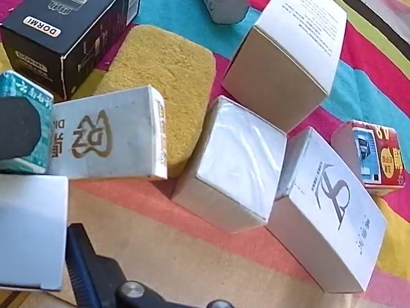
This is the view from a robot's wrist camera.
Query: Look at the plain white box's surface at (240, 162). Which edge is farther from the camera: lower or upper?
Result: upper
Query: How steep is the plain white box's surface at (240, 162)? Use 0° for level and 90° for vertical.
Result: 0 degrees
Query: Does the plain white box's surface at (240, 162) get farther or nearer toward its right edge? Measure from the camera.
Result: farther
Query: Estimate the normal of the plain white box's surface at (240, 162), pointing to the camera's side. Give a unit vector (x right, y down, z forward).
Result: x=0.38, y=-0.35, z=-0.85
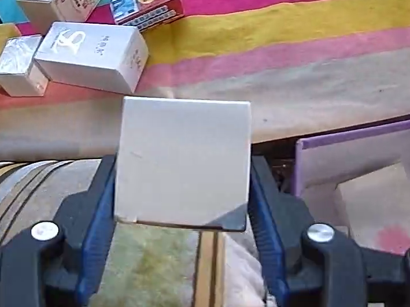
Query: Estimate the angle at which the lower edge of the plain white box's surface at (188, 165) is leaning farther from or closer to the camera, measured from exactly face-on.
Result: 4 degrees closer
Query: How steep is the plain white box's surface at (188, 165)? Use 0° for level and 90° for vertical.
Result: 18 degrees
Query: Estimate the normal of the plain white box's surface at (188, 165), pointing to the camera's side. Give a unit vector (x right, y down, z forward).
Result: x=-0.02, y=-0.10, z=-0.99
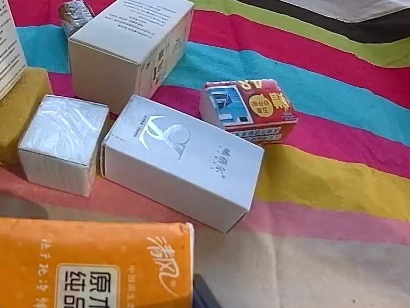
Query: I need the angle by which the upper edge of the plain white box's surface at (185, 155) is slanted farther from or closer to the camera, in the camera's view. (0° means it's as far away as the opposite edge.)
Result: 32 degrees farther
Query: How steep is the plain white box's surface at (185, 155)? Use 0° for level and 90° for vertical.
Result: 3 degrees
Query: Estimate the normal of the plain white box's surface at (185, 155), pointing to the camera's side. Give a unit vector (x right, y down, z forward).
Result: x=0.27, y=-0.53, z=-0.81
